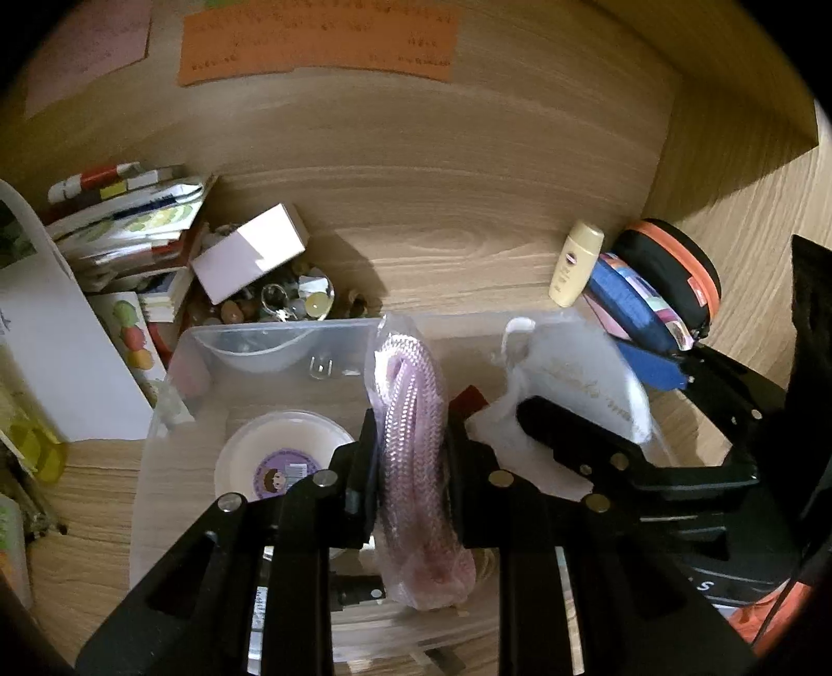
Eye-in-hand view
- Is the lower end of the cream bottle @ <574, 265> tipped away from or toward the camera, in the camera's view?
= away
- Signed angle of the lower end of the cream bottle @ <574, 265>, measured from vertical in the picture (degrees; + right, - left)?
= -21
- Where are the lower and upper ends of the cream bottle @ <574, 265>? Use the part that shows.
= <558, 306> and <589, 224>
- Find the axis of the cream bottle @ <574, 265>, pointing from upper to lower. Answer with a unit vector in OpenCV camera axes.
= (-0.10, 0.74, 0.67)
